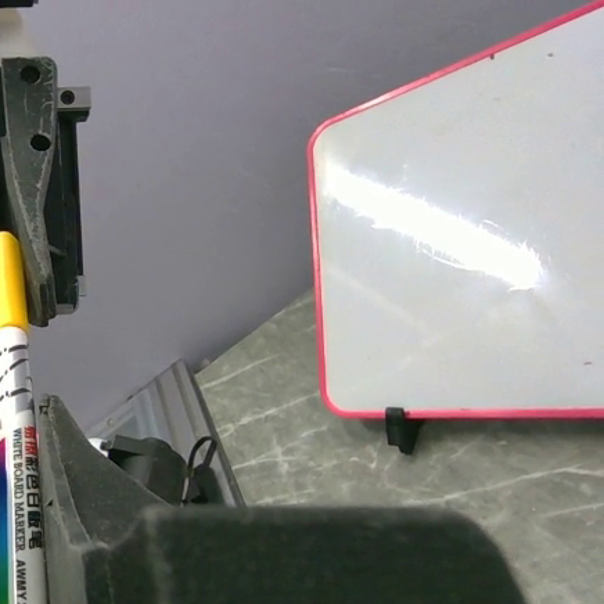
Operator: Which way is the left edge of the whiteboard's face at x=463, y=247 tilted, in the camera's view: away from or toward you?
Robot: away
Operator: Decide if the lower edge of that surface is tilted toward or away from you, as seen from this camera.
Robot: toward
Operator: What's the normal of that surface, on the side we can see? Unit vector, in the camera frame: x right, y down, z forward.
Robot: (-0.55, -0.13, -0.83)
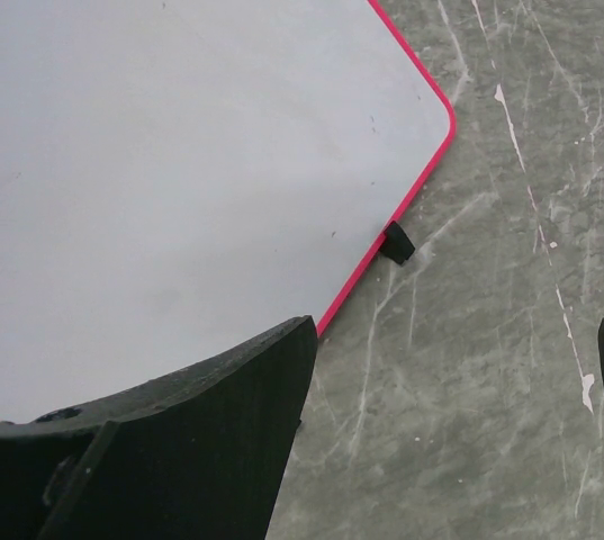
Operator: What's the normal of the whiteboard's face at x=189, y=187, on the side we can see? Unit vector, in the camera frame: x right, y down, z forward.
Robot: (0.44, -0.01, -0.90)
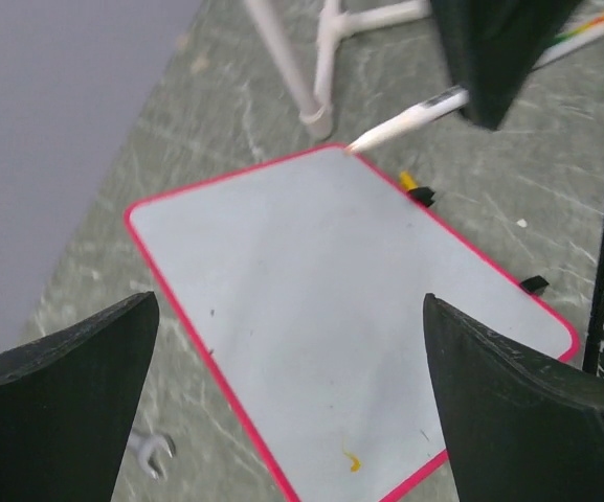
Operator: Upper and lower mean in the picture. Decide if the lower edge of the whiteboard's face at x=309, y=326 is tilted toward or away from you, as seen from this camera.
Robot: toward
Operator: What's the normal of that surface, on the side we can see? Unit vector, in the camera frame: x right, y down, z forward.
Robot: (0.09, -0.71, -0.70)
